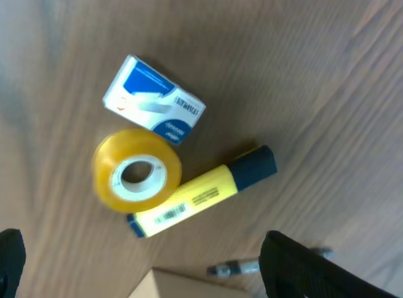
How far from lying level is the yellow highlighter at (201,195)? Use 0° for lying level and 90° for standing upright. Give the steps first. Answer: Ends: right (273,154); left (133,233)
Axis, left to right (right, down, forward): (0.85, -0.50, 0.15)
Up: (0.39, 0.46, -0.80)
Result: 1°
